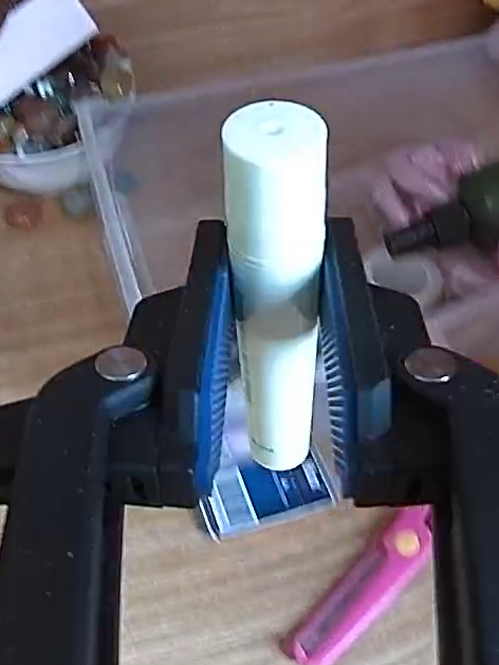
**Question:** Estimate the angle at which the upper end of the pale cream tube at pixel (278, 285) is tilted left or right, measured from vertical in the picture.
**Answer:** 1° left

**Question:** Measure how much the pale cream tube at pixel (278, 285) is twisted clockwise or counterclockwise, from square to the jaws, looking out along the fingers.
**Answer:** 2° counterclockwise

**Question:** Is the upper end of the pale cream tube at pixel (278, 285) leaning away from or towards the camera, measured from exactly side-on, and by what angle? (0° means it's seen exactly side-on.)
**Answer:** 55° towards the camera

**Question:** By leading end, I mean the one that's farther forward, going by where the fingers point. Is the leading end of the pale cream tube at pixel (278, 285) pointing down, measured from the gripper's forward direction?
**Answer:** yes

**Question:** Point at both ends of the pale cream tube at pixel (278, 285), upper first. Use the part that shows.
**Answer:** (273, 99) and (282, 470)

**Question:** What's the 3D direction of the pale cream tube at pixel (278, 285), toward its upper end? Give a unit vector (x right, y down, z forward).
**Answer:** [-0.04, -0.59, -0.81]

